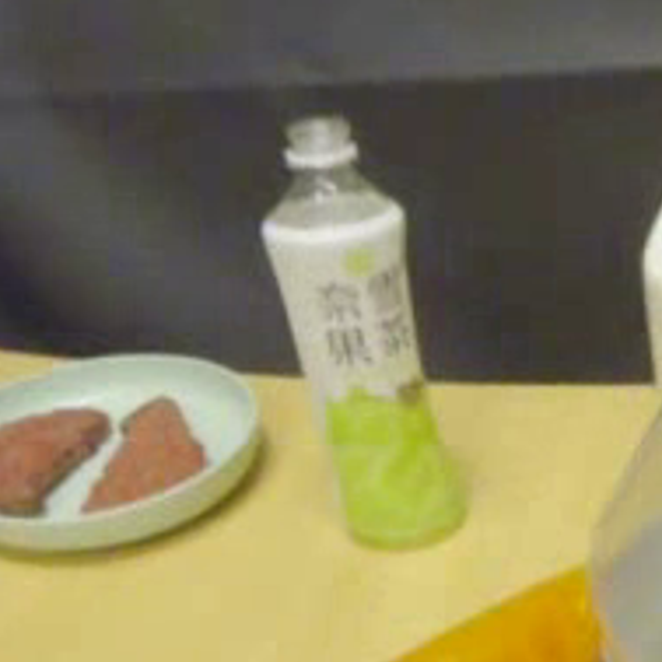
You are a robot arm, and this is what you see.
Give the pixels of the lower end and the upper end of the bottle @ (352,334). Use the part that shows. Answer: (412,544) and (312,119)
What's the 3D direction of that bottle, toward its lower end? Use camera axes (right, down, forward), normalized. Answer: (0.18, 0.94, 0.29)
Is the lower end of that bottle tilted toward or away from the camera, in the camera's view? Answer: Away from the camera.
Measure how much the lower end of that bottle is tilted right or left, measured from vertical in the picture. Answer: Right by 13°.
